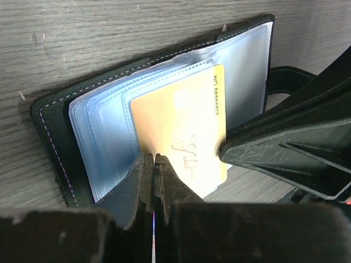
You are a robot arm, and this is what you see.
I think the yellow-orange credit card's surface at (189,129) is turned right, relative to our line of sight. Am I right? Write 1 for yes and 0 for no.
1

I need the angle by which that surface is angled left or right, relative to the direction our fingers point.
37 degrees right

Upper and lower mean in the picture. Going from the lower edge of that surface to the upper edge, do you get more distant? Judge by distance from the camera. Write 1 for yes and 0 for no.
0

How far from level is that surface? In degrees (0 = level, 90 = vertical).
4 degrees

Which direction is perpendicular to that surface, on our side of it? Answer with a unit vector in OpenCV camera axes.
x=0.61, y=0.36, z=-0.70

